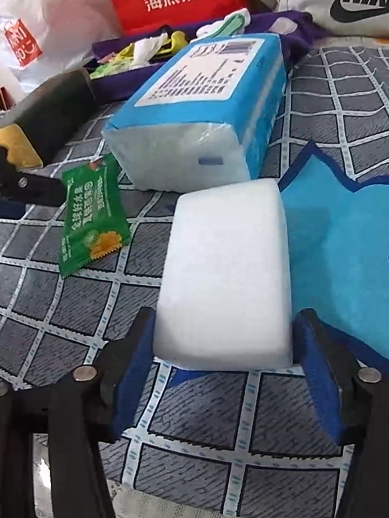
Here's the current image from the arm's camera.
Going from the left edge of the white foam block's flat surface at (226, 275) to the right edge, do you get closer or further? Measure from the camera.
Closer
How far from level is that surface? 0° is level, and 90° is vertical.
4°
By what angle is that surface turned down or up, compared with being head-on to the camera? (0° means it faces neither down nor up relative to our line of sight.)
Up by 28°
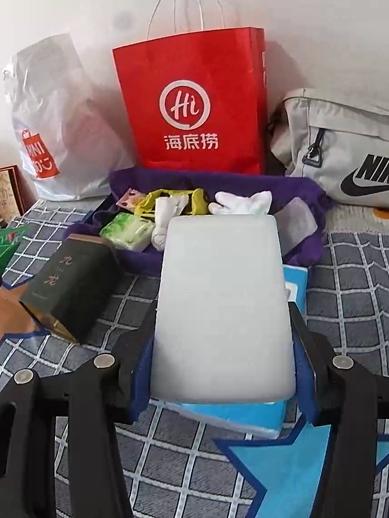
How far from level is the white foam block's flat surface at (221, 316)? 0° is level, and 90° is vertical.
13°
